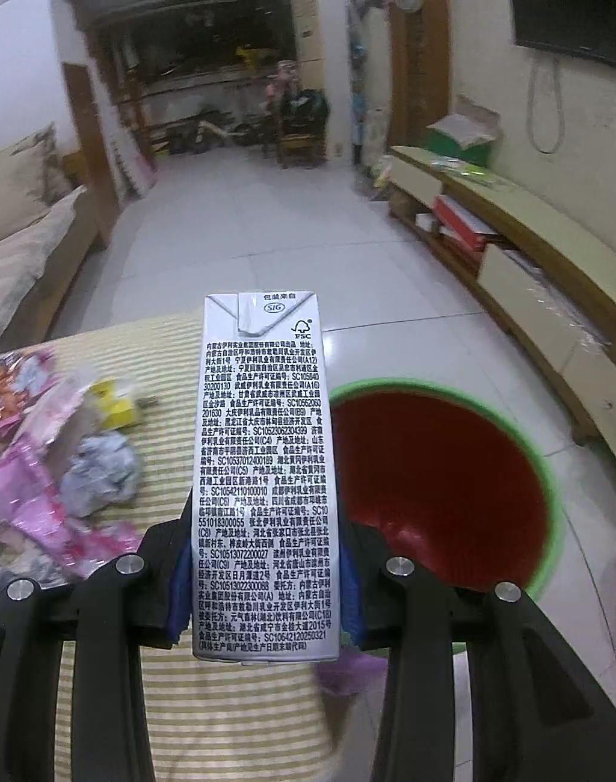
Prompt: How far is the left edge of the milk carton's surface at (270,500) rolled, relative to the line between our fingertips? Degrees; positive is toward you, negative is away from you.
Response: 0

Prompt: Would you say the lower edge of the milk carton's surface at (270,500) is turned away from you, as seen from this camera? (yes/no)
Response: no

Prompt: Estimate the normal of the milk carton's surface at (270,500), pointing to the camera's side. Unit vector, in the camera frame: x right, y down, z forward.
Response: (0.11, -0.43, -0.89)

